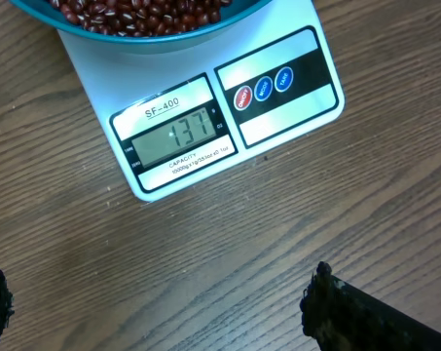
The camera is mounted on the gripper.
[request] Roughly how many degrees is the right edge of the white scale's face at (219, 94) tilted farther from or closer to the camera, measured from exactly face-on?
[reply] 12 degrees farther from the camera
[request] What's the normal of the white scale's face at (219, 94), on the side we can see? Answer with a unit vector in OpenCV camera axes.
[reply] (0.21, 0.15, -0.97)
